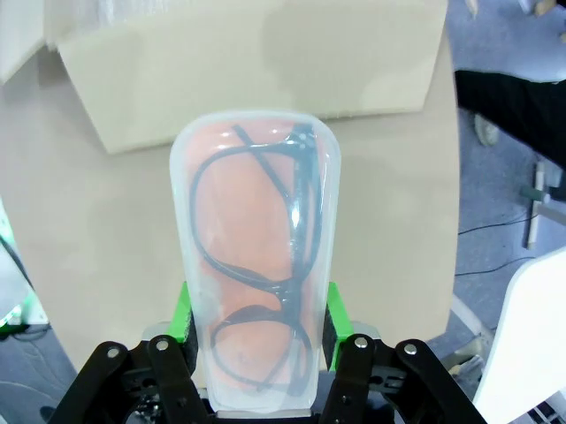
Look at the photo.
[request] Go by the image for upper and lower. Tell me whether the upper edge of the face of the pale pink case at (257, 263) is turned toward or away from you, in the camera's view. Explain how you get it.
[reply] Normal (right, down, forward): (0.08, 0.23, -0.97)
Result: Toward me.
